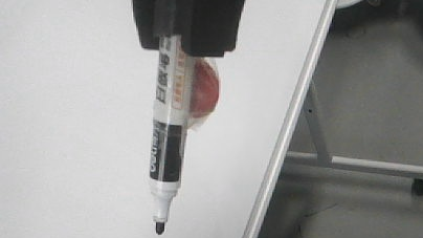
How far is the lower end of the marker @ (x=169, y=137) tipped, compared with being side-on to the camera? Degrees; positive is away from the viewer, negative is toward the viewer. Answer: 23
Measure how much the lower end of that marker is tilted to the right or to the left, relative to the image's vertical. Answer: Left by 7°.
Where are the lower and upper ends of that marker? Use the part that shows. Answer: (x=157, y=234) and (x=181, y=36)
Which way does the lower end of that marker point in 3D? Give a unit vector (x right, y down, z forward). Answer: x=-0.17, y=0.93, z=0.33
